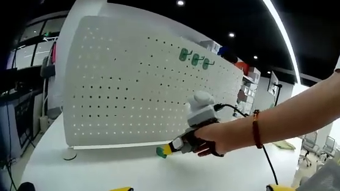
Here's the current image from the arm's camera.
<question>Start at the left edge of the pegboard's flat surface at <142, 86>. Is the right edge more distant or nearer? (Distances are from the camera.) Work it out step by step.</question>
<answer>Normal (right, down, forward): [0.46, 0.18, -0.87]
Result: More distant</answer>
